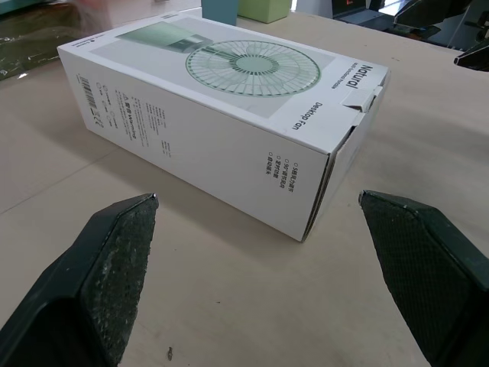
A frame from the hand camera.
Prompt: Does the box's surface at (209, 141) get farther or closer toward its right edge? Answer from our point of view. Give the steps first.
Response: Normal (right, down, forward): [-0.53, 0.54, -0.66]
Result: closer

